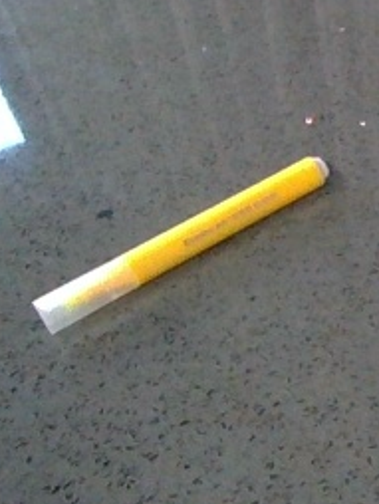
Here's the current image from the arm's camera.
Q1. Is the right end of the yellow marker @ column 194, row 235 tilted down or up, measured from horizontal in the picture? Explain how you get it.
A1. Ends: right column 326, row 165; left column 40, row 318
Result: Up

